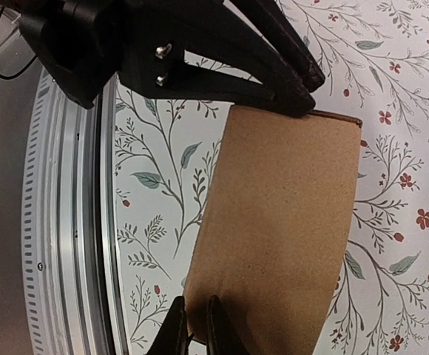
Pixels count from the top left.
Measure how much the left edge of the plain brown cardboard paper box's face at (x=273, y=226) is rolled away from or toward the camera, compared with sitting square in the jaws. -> Away from the camera by 19 degrees
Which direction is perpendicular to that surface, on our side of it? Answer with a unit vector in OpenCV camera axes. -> (-0.26, -0.24, -0.93)
